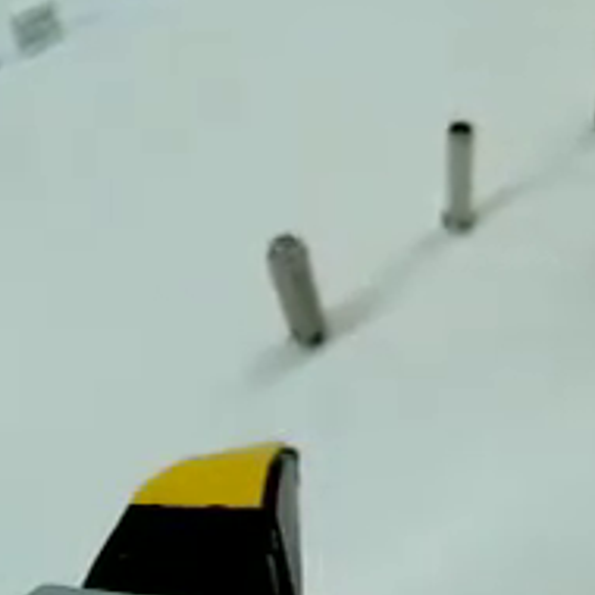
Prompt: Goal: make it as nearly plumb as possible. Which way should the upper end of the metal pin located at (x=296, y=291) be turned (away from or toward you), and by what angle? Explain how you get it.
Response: Ends: upper (x=280, y=236); lower (x=314, y=346)
Axis, lower to upper (right, down, forward): (-0.19, -0.60, -0.78)
Up: (-0.17, -0.57, -0.80)
Result: turn it 2° toward me

